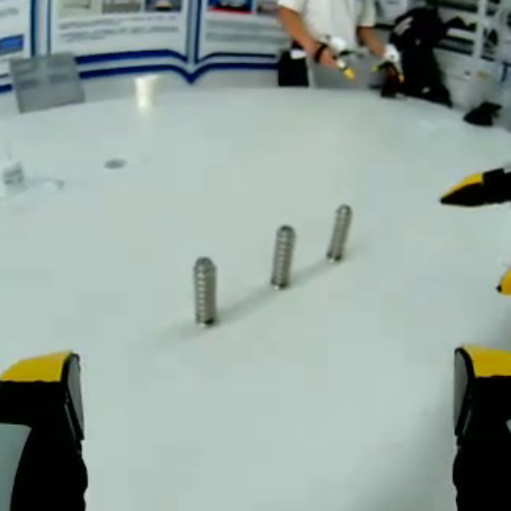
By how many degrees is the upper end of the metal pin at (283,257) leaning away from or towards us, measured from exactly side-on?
36 degrees towards.
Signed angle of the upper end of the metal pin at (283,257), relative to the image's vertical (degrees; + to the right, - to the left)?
7
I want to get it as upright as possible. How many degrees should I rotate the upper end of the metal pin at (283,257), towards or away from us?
Turn it 1 degree towards us.
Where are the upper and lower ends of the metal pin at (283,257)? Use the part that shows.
(286,225) and (279,288)
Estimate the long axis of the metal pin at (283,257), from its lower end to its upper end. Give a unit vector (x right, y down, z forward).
(0.05, -0.81, -0.58)
